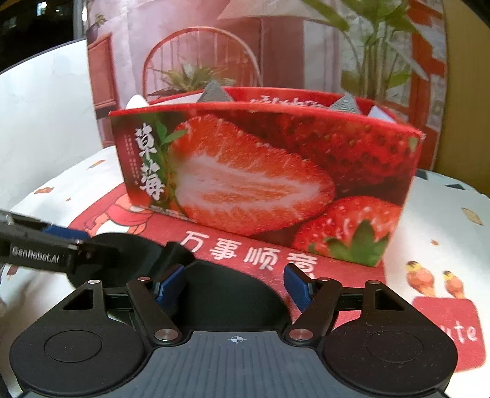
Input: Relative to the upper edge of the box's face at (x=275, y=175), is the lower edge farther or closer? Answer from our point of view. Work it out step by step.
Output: Normal (right, down, forward): x=-0.39, y=0.48, z=-0.79
Result: farther
